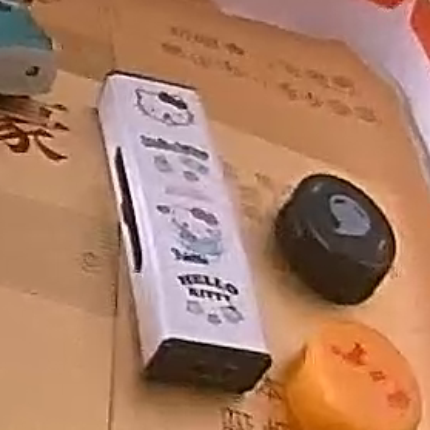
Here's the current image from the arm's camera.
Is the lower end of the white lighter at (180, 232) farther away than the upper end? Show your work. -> Ends: lower (208, 400); upper (140, 65)
Axis, upper to lower (right, down, forward): [0.18, 0.72, -0.67]
Result: No.
